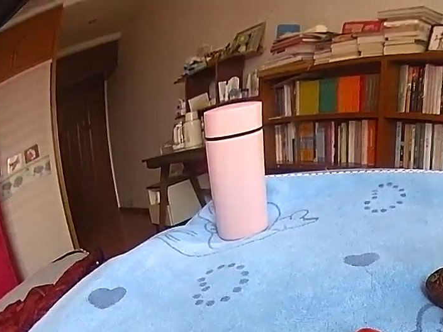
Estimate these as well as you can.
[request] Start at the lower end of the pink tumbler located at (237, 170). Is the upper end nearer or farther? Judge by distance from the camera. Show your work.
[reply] Ends: upper (235, 102); lower (243, 238)
Axis, lower to upper (right, down, forward): (-0.14, -0.96, -0.23)
Result: nearer
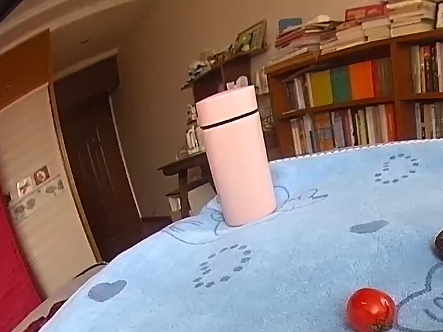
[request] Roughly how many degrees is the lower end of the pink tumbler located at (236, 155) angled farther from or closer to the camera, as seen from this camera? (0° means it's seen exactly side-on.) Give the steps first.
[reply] Ends: lower (253, 220); upper (223, 91)
Axis, upper to lower (right, down, forward): (0.30, 0.93, 0.22)
Result: 12° farther from the camera
